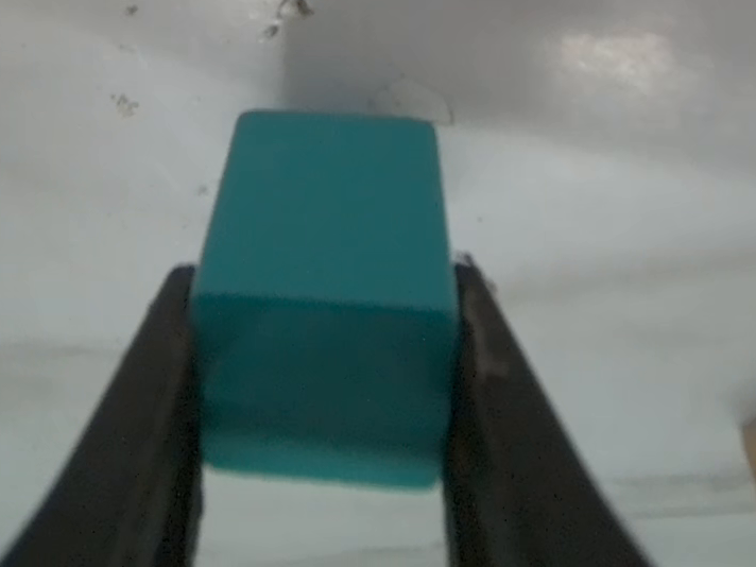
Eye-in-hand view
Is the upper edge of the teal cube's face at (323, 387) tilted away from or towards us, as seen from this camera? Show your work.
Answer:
Normal (right, down, forward): x=-0.01, y=0.59, z=-0.81
Result: Towards
